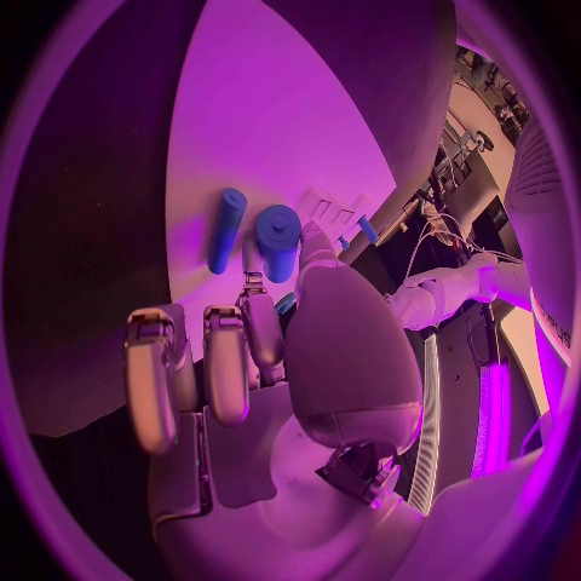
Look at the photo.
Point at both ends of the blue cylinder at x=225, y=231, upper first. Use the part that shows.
x=238, y=190 and x=213, y=273
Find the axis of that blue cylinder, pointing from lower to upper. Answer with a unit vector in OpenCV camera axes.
(0.53, -0.52, -0.67)
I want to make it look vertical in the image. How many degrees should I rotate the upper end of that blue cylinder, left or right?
turn it 17° left
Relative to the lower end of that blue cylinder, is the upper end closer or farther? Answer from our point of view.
closer
